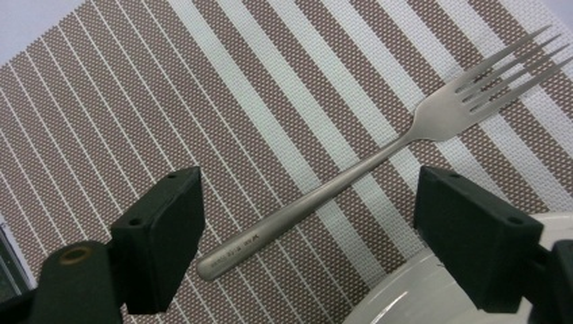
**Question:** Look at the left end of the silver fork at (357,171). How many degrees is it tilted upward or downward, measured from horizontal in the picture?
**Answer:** down by 33°

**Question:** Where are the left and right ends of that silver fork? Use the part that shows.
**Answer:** (198,274) and (561,39)

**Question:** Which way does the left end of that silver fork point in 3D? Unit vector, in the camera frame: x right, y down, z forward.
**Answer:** x=-0.84, y=0.55, z=0.03

